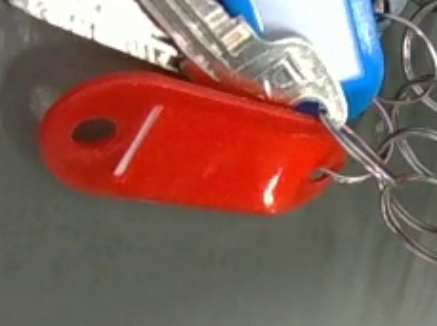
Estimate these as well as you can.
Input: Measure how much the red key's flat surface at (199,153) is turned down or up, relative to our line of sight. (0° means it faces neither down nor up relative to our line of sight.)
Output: Down by 29°.
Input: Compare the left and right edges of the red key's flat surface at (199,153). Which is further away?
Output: The right edge.
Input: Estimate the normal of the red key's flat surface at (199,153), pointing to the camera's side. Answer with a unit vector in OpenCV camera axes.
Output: x=0.35, y=0.47, z=-0.81
